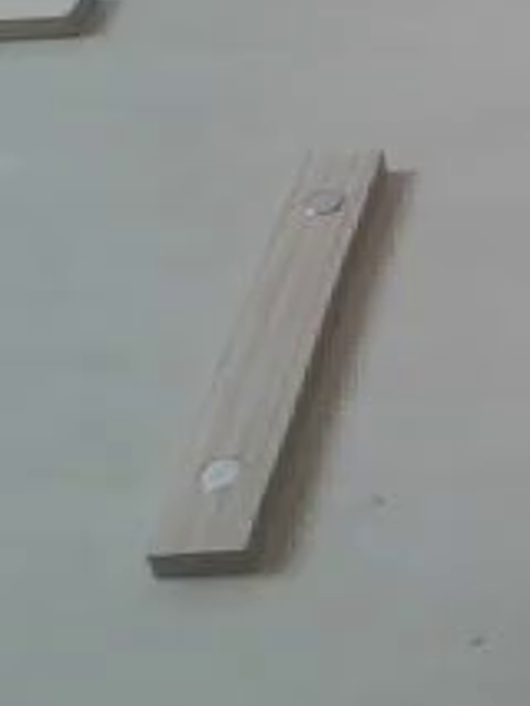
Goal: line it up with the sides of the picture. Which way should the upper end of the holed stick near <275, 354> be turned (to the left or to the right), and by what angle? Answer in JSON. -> {"turn": "left", "degrees": 19}
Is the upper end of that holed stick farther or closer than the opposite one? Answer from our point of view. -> Farther
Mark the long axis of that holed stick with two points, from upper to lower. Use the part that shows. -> <350, 142> and <195, 584>
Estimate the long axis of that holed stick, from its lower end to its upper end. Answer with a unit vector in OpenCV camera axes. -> x=0.21, y=-0.73, z=0.65
